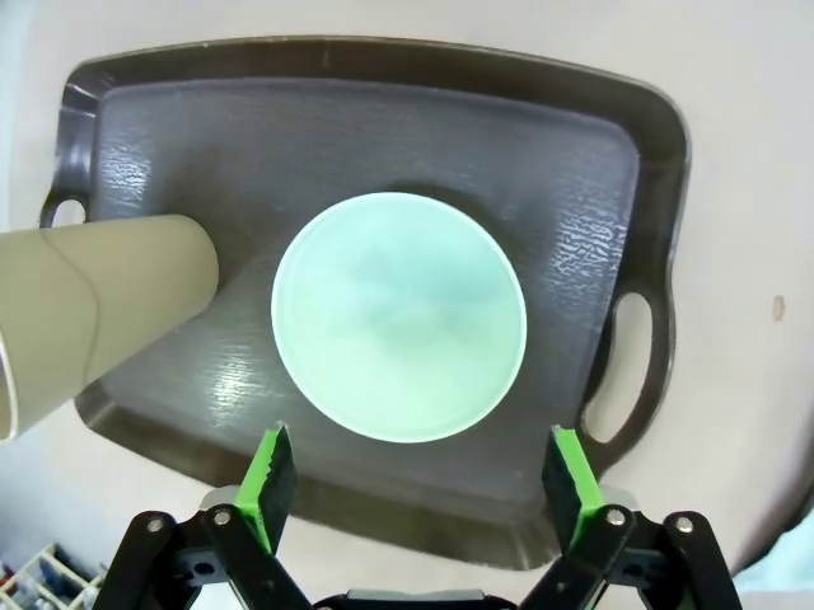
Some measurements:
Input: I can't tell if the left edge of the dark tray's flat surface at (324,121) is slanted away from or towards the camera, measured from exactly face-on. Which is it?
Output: away from the camera
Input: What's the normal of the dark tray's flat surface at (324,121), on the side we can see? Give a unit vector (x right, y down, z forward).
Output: (-0.20, 0.25, -0.95)
